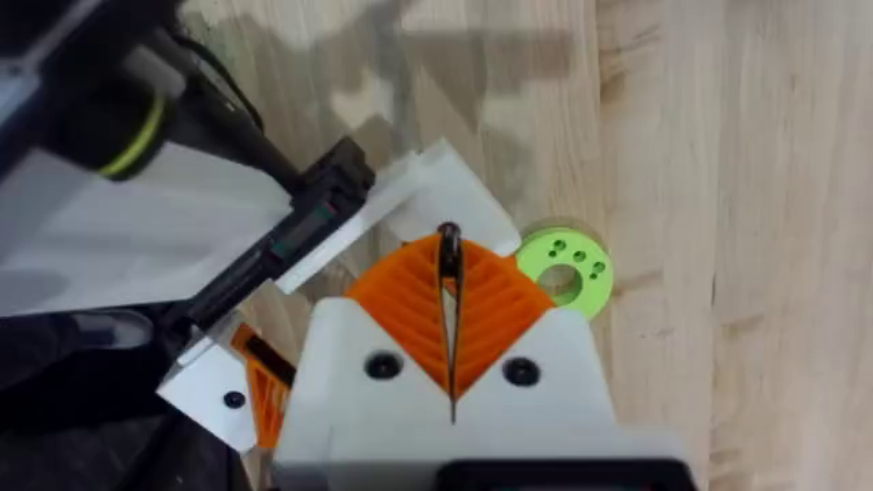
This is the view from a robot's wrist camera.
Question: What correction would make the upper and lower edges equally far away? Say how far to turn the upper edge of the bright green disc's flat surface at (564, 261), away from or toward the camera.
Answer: turn it away from the camera by 24°

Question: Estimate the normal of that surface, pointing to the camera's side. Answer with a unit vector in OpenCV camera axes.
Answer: x=0.06, y=0.36, z=-0.93

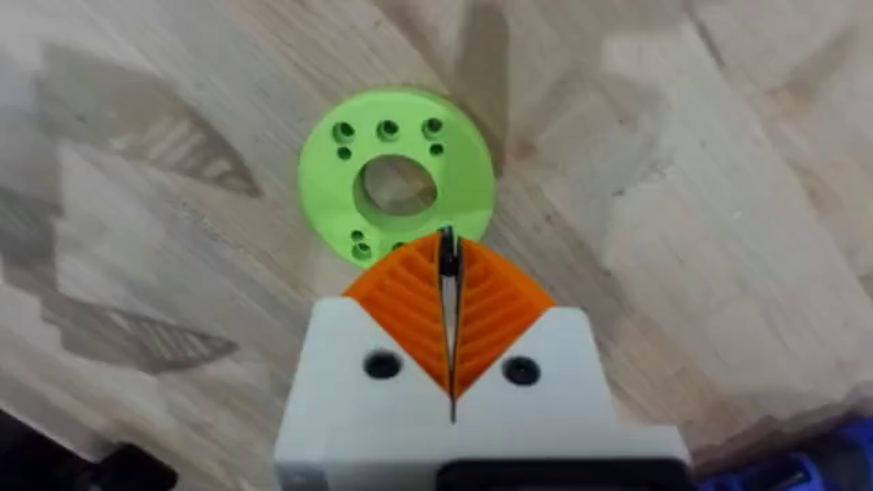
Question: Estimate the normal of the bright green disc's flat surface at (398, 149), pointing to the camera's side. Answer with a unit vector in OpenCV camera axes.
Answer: x=-0.02, y=0.52, z=-0.85

